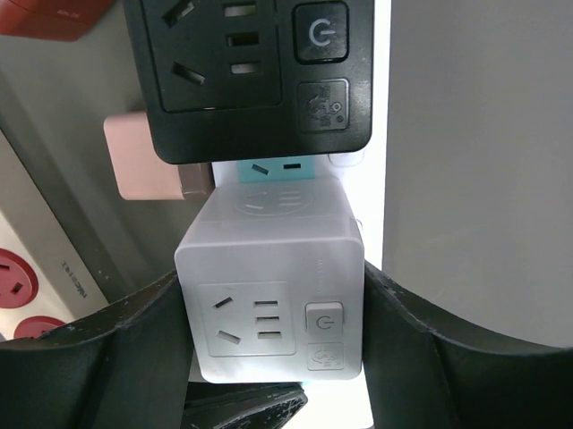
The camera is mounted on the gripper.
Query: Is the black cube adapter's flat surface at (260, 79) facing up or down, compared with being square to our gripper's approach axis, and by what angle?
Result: Up by 25 degrees
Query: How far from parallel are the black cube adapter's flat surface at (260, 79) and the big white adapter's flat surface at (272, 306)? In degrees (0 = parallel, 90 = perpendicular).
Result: 3 degrees
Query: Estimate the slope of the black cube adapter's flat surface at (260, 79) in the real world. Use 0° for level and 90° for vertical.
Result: 1 degree
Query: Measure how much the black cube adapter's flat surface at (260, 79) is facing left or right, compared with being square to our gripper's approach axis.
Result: Right by 1 degree
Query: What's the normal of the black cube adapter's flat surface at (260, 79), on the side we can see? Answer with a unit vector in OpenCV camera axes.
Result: [0.02, 0.42, -0.91]
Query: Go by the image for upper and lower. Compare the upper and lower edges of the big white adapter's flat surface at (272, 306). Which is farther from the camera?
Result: The lower edge
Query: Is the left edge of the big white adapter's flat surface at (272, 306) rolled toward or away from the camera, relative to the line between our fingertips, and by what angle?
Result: Away from the camera by 2 degrees
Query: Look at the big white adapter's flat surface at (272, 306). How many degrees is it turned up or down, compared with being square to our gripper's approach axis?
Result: Up by 27 degrees
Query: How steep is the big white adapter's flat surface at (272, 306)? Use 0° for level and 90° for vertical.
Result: 2 degrees
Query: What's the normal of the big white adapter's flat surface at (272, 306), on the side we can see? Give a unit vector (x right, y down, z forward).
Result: [-0.02, 0.39, -0.92]
